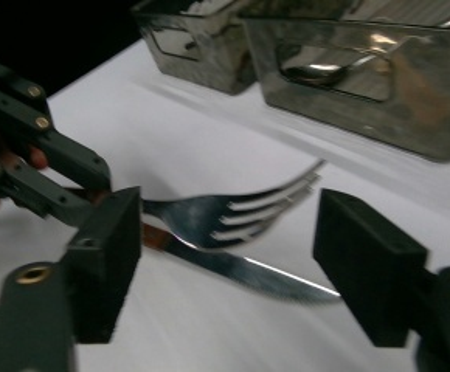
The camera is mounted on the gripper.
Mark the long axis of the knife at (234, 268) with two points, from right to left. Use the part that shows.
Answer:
(339, 305) and (139, 235)
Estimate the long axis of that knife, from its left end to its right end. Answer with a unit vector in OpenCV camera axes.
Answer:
[0.85, 0.17, -0.49]
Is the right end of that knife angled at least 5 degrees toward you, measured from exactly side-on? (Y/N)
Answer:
Y
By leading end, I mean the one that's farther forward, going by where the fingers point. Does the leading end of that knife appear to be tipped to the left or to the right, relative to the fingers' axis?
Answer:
To the left.
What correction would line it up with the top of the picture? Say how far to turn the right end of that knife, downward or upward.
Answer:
Turn it 19 degrees upward.
